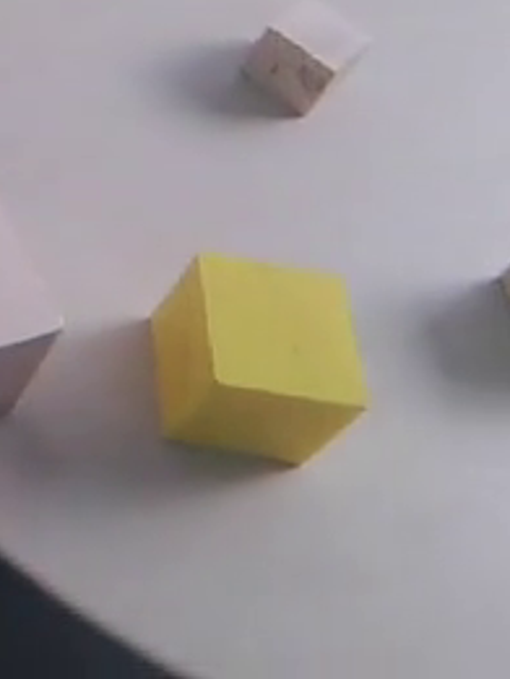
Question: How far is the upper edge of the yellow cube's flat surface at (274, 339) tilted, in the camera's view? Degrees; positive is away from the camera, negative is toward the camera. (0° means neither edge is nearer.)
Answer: 31

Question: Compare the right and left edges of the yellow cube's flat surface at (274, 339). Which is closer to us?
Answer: left

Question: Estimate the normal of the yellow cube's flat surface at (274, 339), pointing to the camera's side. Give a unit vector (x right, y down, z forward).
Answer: x=0.39, y=-0.46, z=-0.79

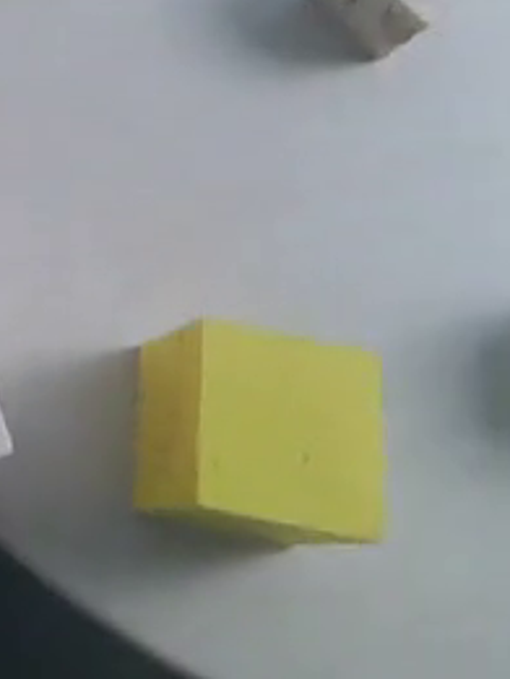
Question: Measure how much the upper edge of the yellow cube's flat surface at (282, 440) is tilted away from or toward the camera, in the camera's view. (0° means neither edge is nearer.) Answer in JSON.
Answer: {"direction": "away", "degrees": 6}

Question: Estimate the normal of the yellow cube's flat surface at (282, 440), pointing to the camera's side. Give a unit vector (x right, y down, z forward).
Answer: x=0.42, y=-0.16, z=-0.90

